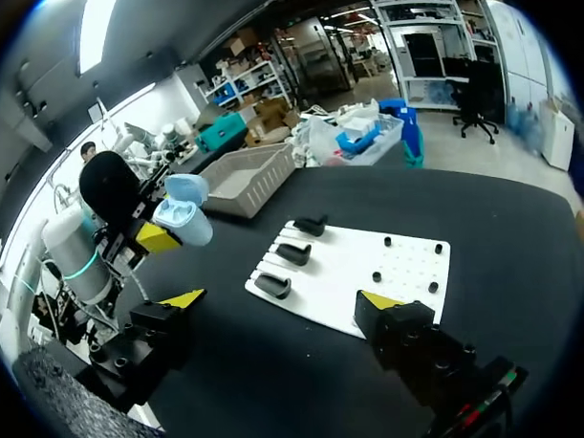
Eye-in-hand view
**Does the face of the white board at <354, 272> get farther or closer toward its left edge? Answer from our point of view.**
farther

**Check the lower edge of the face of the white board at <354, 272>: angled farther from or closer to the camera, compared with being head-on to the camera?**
closer to the camera

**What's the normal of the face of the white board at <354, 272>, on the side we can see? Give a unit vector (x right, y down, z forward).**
(-0.37, -0.69, -0.62)

